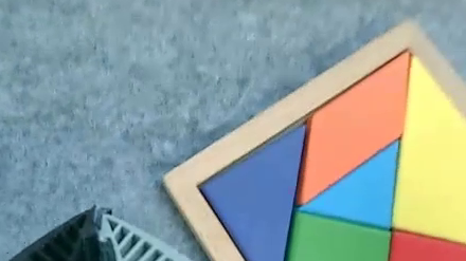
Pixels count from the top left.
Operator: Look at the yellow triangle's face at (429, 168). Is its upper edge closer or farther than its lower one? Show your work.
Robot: Normal (right, down, forward): (0.23, -0.24, -0.94)
Result: Farther
